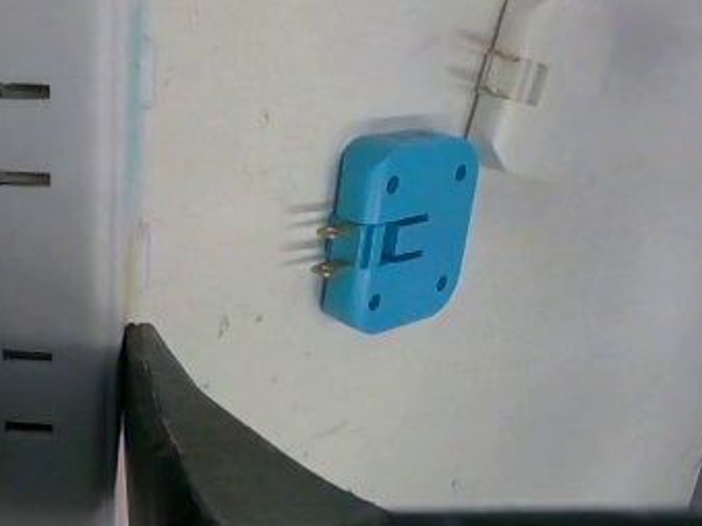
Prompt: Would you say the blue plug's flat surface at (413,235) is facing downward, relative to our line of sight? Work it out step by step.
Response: Normal (right, down, forward): [0.75, 0.31, -0.59]
Result: yes

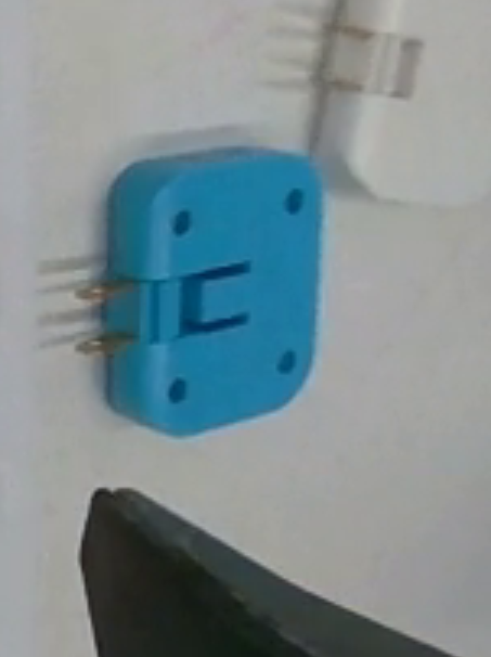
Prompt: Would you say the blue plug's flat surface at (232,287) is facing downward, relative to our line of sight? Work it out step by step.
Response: Normal (right, down, forward): [0.72, 0.21, -0.66]
Result: yes

